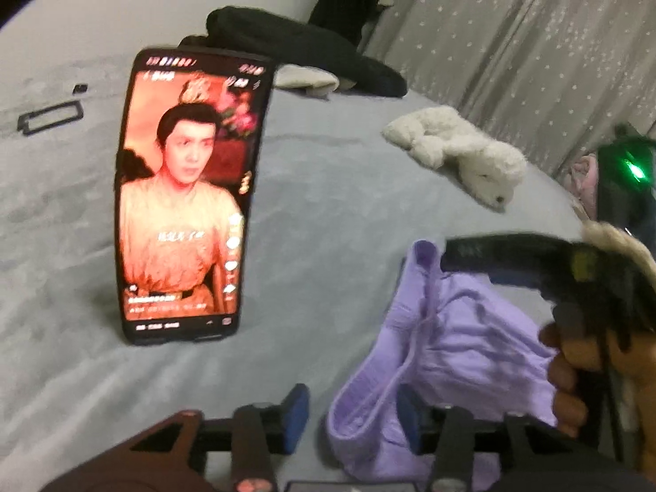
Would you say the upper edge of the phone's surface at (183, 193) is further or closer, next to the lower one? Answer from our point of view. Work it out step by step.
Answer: Normal (right, down, forward): (0.43, 0.31, -0.85)
Result: closer
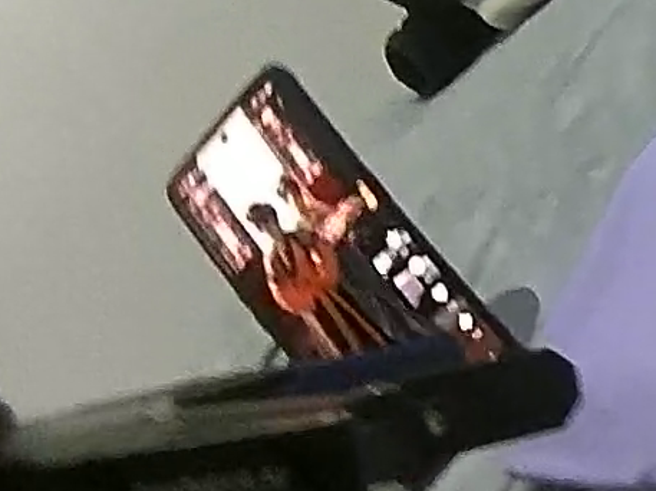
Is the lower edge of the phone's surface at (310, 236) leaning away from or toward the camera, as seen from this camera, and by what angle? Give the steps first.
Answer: Normal (right, down, forward): (-0.36, -0.01, -0.93)
Result: 1° toward
